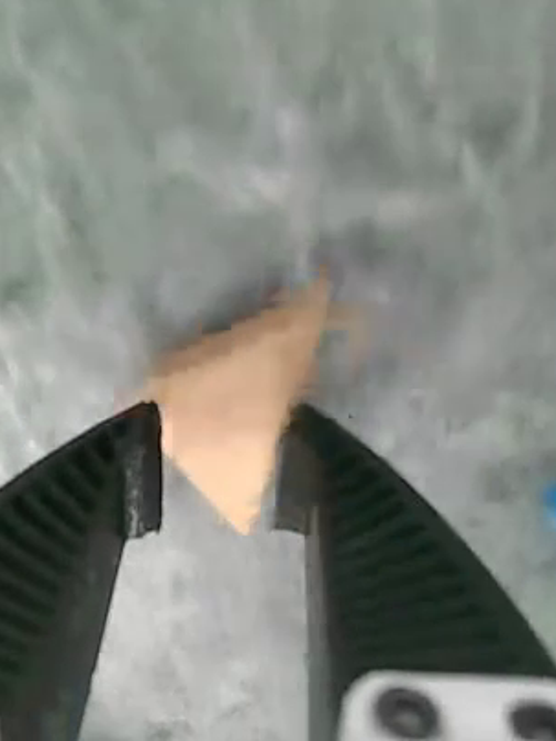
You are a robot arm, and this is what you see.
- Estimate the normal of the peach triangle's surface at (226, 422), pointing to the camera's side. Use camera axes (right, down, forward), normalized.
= [-0.04, 0.50, -0.87]
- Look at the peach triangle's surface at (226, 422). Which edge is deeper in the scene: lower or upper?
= Lower.
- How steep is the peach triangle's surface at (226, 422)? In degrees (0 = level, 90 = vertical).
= 4 deg.
